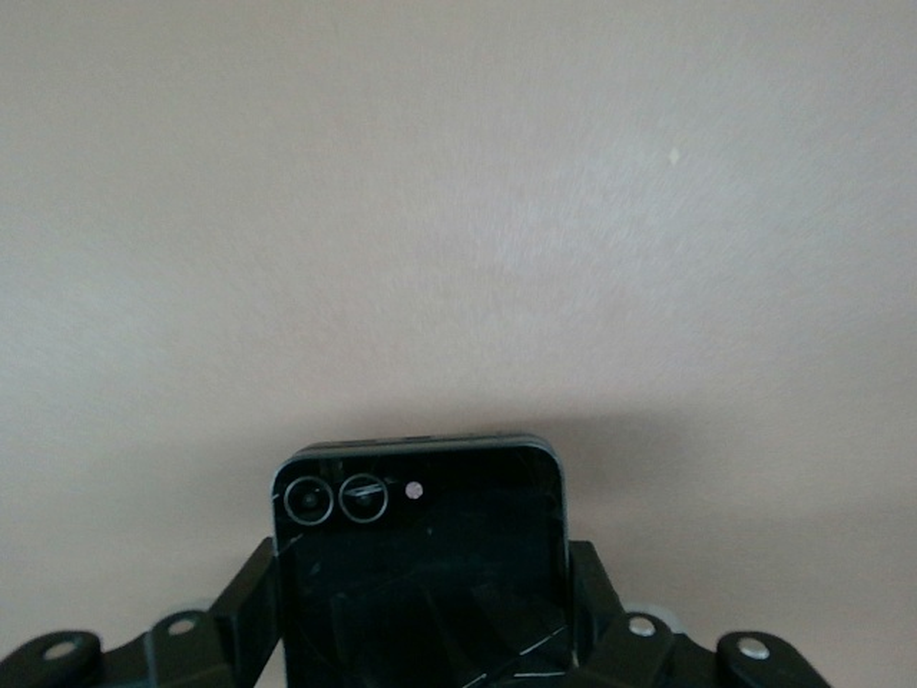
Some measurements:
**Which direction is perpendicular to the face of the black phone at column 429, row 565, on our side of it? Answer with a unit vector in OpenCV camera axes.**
x=-0.02, y=-0.02, z=-1.00

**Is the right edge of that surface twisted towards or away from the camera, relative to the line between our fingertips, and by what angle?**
0°

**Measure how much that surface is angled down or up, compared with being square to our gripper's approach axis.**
up by 5°

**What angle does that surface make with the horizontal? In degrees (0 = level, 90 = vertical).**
5°

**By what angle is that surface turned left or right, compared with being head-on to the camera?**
left by 4°

